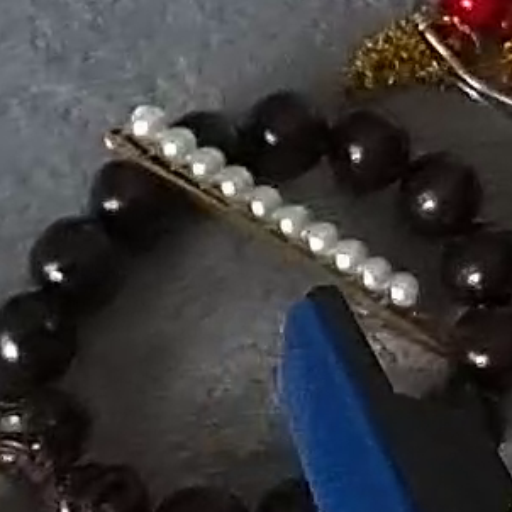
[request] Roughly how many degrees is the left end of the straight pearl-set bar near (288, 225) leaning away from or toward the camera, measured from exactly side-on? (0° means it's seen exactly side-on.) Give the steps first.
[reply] Ends: left (118, 118); right (457, 332)
Axis, right to left (right, down, forward): x=-0.82, y=-0.52, z=-0.23
Result: Toward the camera by 15°.
